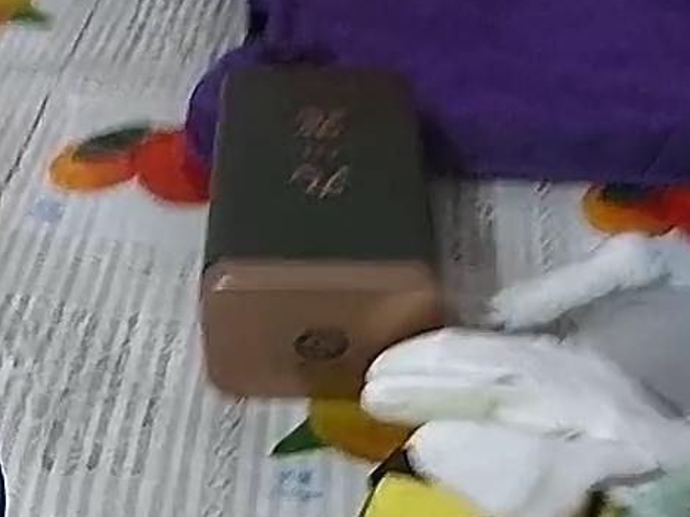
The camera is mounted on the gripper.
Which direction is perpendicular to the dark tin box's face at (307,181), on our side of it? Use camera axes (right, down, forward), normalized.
x=0.04, y=-0.68, z=-0.73
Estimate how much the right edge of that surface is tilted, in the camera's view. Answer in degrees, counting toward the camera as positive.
-1
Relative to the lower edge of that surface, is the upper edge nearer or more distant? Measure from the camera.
more distant
